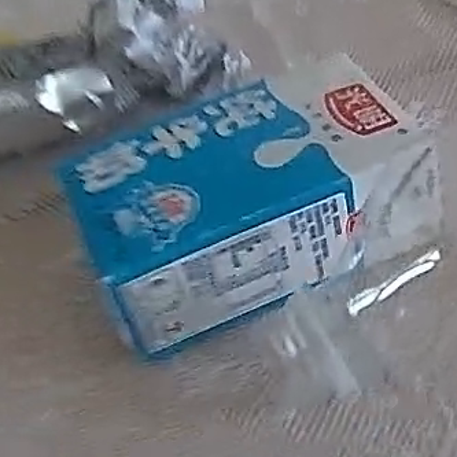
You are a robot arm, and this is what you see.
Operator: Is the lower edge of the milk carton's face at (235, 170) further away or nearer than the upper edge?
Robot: nearer
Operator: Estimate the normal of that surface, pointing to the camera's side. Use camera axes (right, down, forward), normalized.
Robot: [-0.19, -0.68, -0.71]
